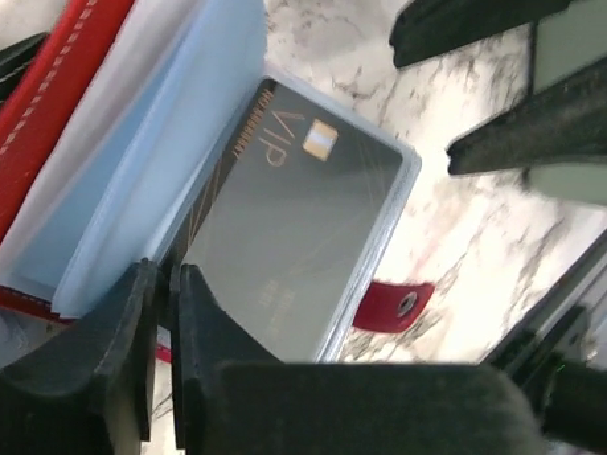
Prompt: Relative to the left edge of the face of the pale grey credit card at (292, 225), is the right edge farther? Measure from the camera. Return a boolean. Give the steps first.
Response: Normal (right, down, forward): x=0.36, y=-0.11, z=-0.93
Result: true

